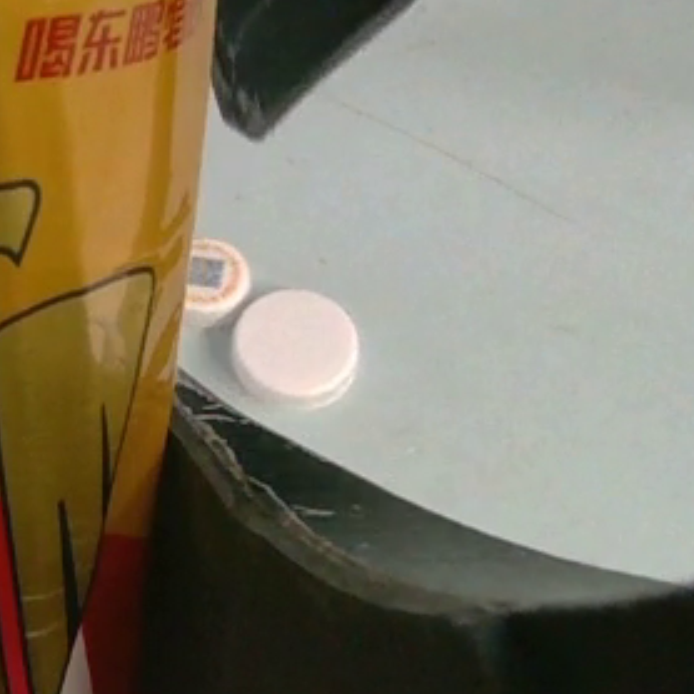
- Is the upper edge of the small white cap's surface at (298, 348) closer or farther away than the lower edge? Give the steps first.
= Normal (right, down, forward): x=0.06, y=-0.39, z=-0.92
Result: farther away
